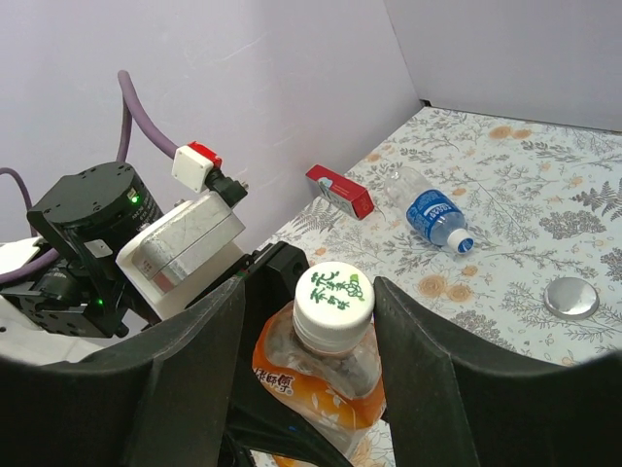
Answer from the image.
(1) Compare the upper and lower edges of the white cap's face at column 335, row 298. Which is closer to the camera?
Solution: lower
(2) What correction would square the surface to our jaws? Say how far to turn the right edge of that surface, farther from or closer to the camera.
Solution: turn it farther from the camera by 2 degrees
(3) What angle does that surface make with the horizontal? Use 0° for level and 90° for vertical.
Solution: 26 degrees
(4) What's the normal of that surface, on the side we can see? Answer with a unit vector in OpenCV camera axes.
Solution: (-0.04, -0.64, -0.77)
